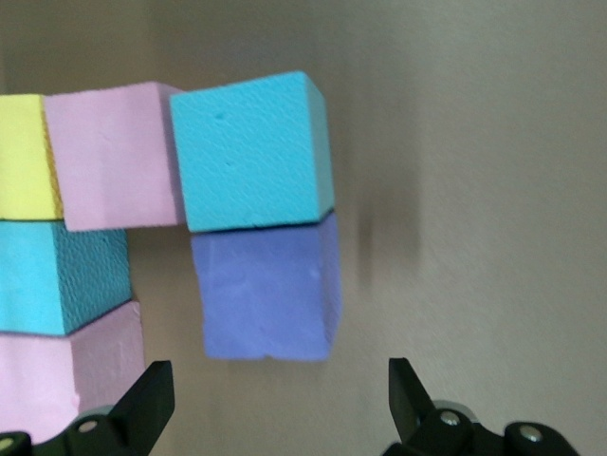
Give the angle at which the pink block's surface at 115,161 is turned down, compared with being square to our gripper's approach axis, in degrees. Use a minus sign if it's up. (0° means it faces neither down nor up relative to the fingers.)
3
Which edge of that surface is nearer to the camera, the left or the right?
The right edge.
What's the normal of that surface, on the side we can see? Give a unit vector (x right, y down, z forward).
(-0.18, 0.16, -0.97)
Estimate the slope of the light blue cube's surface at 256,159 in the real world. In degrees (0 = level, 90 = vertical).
1 degree.
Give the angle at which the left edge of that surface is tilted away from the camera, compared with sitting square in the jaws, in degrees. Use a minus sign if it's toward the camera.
12
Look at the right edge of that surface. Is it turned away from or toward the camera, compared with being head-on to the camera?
Toward the camera.
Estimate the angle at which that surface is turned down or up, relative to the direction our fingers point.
Down by 1 degree.
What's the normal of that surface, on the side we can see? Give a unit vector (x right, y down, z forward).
(-0.20, 0.13, -0.97)
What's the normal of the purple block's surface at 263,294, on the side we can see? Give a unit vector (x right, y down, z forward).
(-0.19, 0.15, -0.97)
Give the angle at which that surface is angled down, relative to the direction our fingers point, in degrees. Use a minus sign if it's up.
2
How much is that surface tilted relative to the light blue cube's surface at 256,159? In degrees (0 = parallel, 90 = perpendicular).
1 degree.
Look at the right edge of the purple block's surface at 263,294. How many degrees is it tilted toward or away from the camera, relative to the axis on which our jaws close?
Toward the camera by 11 degrees.
